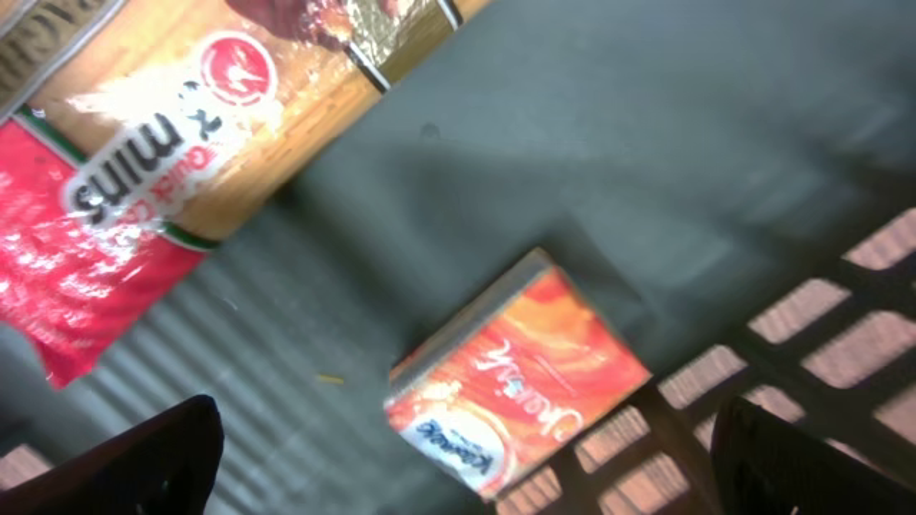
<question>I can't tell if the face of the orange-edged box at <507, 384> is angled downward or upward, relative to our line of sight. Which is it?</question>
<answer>Downward.</answer>
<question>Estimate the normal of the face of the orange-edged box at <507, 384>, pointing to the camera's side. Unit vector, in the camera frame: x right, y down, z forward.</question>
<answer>(-0.02, 0.21, -0.98)</answer>
